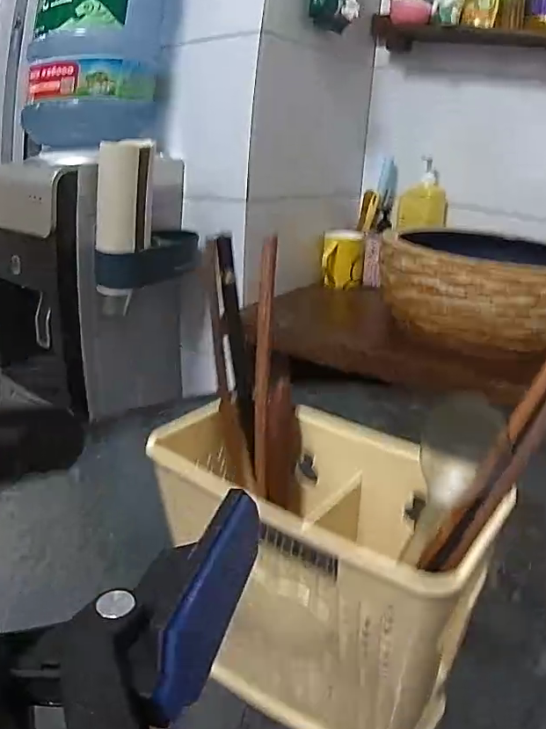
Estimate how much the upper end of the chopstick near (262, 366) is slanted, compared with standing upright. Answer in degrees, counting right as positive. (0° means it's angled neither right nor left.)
2
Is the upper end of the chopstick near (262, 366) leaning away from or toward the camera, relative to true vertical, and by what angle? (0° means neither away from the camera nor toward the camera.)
away from the camera by 30°
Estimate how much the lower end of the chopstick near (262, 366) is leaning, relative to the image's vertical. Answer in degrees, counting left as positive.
2
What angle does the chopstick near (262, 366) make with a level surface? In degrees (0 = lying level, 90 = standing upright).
60°
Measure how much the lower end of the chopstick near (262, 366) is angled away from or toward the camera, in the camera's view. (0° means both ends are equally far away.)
toward the camera by 8°
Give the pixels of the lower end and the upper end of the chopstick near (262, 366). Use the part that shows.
(260, 498) and (269, 234)
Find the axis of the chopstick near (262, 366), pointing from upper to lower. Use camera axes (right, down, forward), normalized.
[-0.03, 0.99, -0.13]
